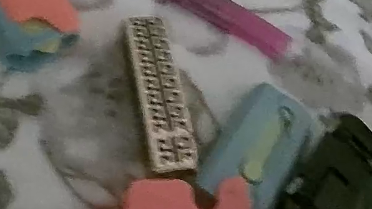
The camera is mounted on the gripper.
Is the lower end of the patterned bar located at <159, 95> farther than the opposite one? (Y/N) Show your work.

Ends: lower <179, 175>; upper <140, 15>
Axis, upper to lower (right, down, forward): x=0.23, y=0.90, z=-0.38
Result: N

